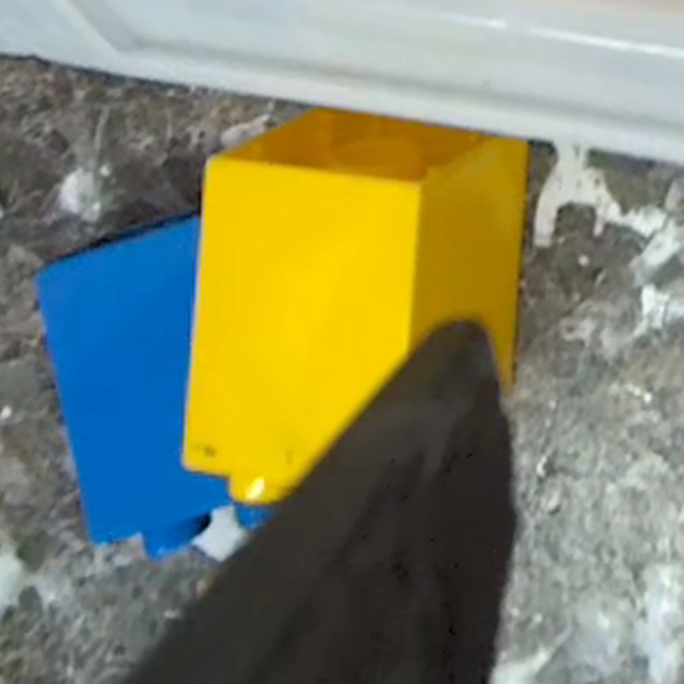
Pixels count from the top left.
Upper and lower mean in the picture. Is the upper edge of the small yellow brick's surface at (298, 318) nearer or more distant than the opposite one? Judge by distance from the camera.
nearer
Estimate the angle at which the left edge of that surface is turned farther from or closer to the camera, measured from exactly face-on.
35 degrees farther
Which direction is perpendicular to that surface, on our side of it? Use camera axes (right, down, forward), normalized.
(-0.52, 0.32, -0.79)
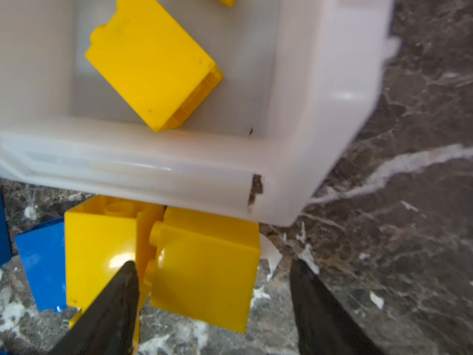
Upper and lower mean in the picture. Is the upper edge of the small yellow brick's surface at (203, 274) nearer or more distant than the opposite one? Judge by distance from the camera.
nearer
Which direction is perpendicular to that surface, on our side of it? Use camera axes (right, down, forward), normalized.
(-0.06, 0.25, -0.97)
